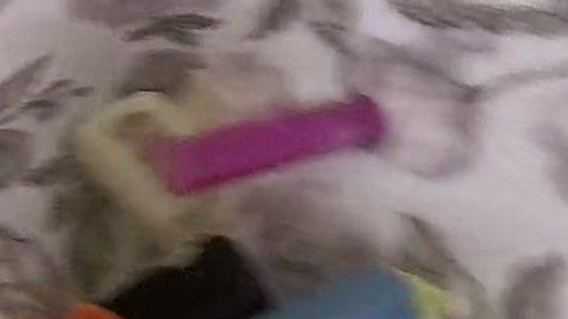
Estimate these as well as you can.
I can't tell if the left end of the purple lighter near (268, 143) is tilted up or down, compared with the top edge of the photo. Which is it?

down

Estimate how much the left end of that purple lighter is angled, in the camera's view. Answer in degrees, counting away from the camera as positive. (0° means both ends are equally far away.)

-26

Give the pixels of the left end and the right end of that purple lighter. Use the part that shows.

(156, 177) and (382, 112)

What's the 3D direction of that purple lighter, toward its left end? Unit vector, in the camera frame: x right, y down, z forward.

(-0.86, 0.24, -0.44)

